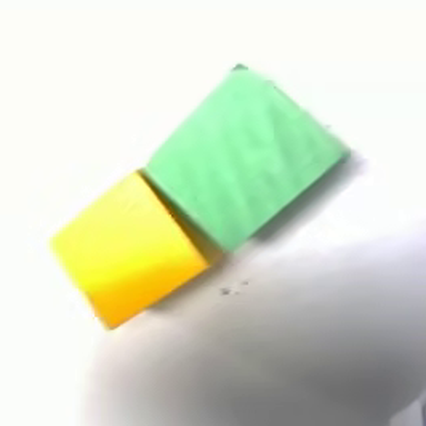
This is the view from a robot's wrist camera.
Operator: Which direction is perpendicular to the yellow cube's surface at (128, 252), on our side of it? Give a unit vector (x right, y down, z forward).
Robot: [-0.17, 0.10, -0.98]
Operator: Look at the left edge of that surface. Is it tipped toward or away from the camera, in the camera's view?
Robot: Away.
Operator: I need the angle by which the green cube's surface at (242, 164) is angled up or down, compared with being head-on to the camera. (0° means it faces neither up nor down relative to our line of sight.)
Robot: 3 deg down.
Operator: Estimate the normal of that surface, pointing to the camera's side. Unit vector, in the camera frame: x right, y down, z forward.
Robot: [-0.17, 0.12, -0.98]
